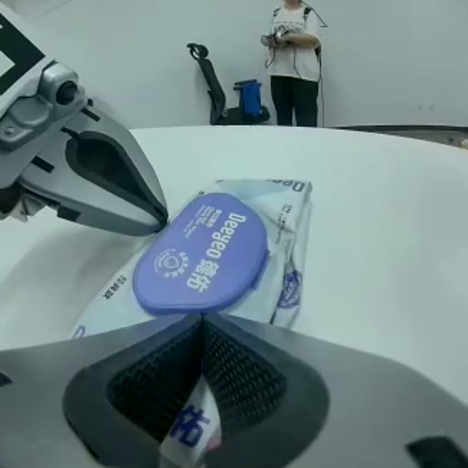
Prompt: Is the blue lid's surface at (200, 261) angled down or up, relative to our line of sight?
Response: up

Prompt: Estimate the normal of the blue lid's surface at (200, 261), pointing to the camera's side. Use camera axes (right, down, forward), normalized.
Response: (-0.06, -0.66, -0.75)

